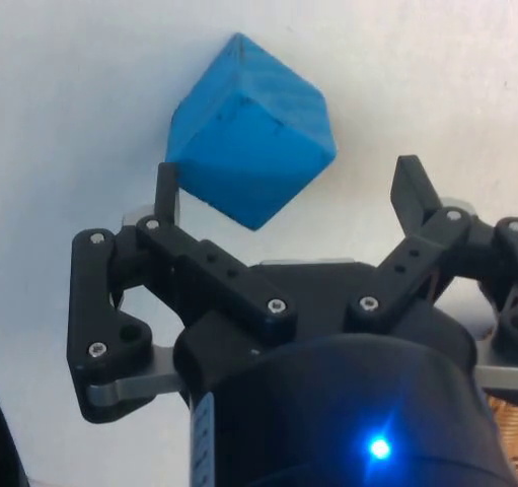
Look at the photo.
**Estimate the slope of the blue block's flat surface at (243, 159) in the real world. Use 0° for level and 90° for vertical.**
3 deg

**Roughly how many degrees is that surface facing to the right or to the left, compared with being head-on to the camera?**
1 deg left

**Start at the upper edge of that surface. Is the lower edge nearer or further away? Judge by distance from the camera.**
further away

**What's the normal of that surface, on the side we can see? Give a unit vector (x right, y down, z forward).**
(0.00, 0.69, -0.72)

